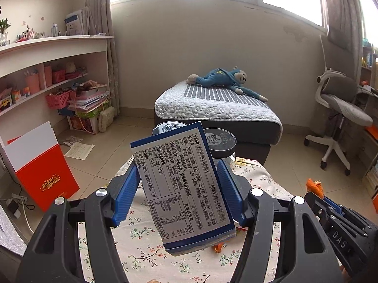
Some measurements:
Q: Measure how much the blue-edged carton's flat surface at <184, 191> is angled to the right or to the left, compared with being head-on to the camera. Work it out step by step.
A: Normal (right, down, forward): (0.05, -0.20, -0.98)
Result: 1 degree right.
